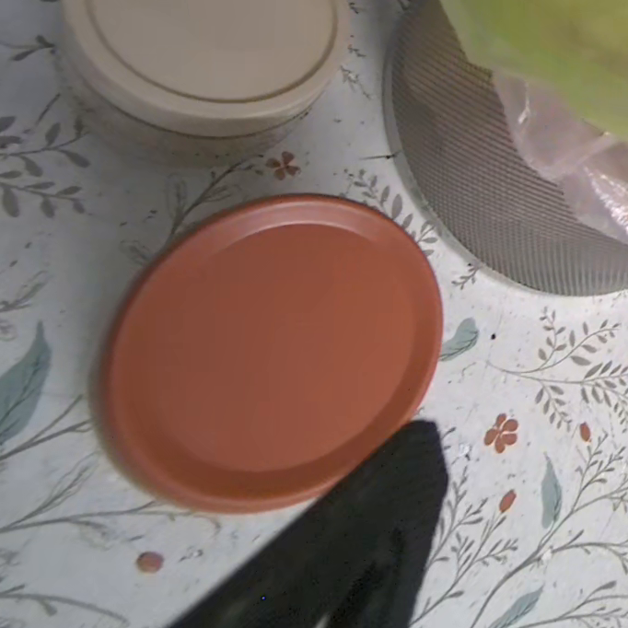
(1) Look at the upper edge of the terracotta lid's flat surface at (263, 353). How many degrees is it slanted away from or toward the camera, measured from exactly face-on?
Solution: 0 deg
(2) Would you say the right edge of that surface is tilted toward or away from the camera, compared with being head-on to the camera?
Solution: away from the camera
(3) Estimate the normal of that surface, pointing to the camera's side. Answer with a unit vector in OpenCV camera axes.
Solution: x=0.23, y=-0.03, z=-0.97
